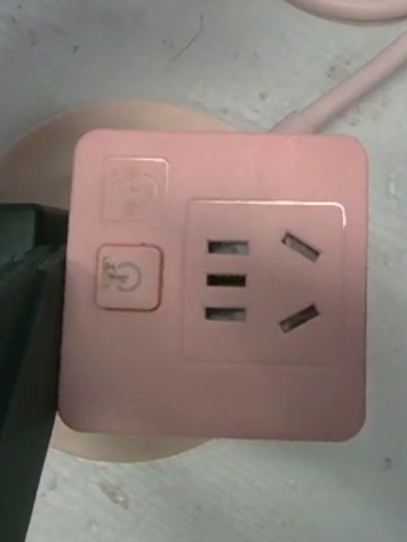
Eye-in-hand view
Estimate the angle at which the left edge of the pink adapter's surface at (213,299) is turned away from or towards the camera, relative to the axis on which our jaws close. away by 1 degree
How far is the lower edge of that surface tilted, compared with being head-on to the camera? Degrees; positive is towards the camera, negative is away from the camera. -3
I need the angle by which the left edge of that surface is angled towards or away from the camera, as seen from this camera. away by 5 degrees
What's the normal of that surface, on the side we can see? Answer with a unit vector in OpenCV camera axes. x=-0.10, y=0.01, z=-0.99
